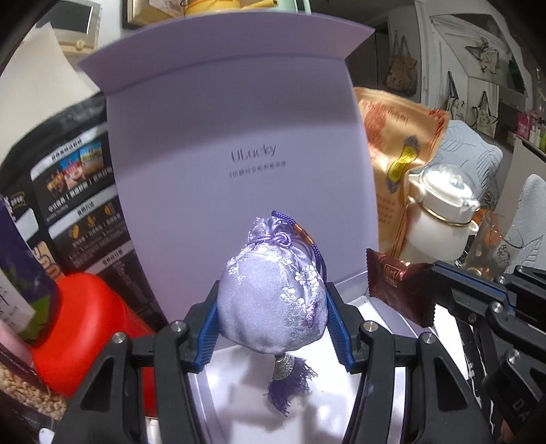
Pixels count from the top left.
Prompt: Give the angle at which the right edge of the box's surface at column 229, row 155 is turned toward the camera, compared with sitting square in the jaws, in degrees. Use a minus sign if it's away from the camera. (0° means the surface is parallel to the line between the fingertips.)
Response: -15

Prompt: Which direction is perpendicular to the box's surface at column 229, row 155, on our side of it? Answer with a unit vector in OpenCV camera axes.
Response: [0.27, 0.17, -0.95]

